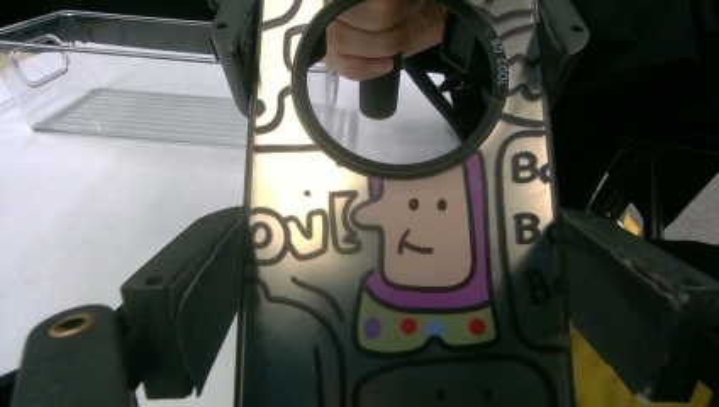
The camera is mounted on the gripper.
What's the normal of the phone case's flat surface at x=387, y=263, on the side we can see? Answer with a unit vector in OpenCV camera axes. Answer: [-0.01, -0.23, -0.97]
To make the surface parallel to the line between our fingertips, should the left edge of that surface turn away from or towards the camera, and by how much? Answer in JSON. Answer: {"turn": "towards", "degrees": 1}
